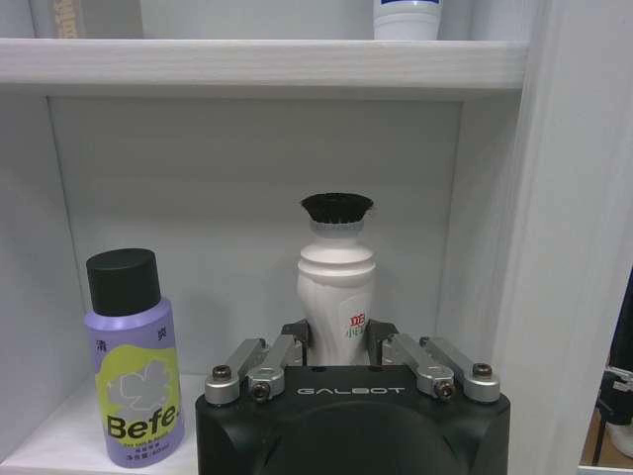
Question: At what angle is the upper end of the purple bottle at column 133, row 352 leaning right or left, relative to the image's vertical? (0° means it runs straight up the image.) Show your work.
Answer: Ends: upper column 125, row 249; lower column 143, row 466
Result: 5° left

